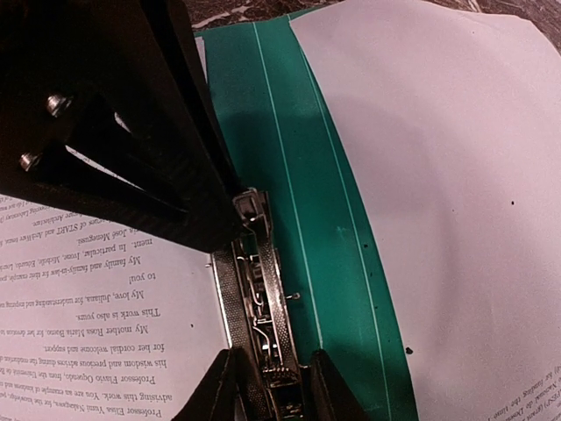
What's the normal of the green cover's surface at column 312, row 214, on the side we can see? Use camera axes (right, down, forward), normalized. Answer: x=-0.02, y=-0.31, z=-0.95
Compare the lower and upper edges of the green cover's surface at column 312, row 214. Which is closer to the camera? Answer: lower
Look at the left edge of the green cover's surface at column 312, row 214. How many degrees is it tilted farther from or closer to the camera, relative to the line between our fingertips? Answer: farther by 2 degrees
